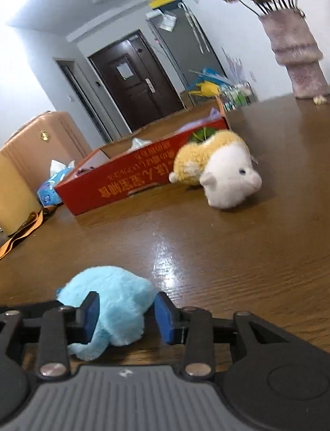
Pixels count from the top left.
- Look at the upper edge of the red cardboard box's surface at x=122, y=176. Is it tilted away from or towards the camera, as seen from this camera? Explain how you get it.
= Normal (right, down, forward): x=-0.16, y=0.58, z=-0.80
Result: Towards
